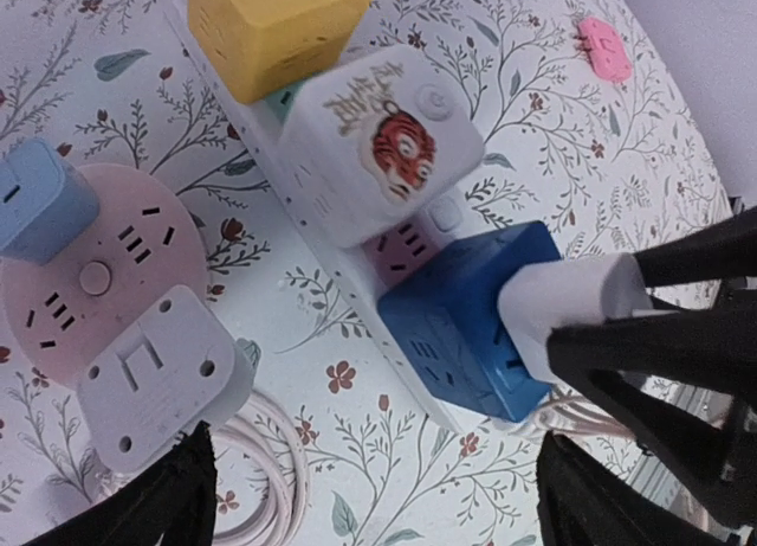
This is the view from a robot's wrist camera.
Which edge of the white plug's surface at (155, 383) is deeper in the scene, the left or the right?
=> the left edge
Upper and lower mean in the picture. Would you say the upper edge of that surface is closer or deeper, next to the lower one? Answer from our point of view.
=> deeper
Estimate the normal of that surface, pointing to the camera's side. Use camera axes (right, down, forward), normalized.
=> x=-0.16, y=-0.57, z=-0.80
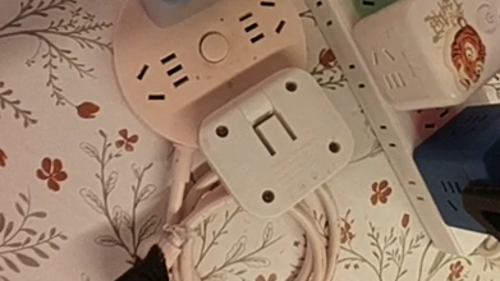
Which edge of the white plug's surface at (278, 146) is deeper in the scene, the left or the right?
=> the right edge
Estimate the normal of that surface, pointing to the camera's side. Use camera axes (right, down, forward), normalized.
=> x=0.14, y=-0.15, z=-0.98
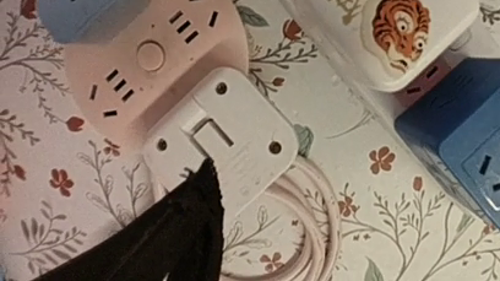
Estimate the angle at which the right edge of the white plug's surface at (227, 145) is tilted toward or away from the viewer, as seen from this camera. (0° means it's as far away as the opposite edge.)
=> 13 degrees toward the viewer
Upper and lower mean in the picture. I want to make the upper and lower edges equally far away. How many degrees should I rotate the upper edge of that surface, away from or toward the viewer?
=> turn it 4 degrees away from the viewer
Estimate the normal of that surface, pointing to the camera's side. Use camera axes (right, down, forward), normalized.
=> x=-0.17, y=0.06, z=-0.98
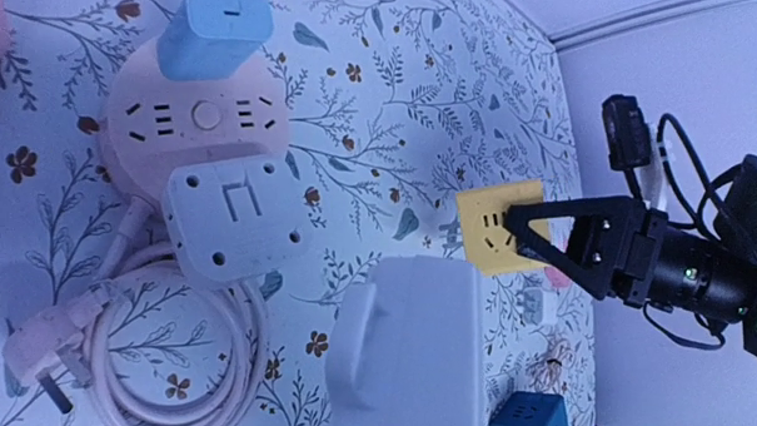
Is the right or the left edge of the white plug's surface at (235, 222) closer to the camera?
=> the left edge
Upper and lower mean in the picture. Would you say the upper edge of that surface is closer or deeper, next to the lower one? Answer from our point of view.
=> deeper
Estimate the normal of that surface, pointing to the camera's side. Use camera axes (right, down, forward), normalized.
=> x=0.63, y=-0.37, z=-0.69
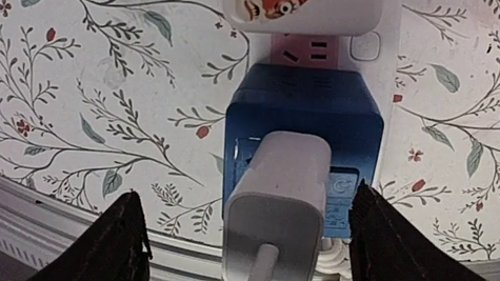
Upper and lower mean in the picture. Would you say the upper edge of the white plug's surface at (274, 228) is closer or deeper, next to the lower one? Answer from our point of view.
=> closer
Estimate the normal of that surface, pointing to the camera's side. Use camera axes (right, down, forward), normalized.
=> x=-0.20, y=0.39, z=-0.90
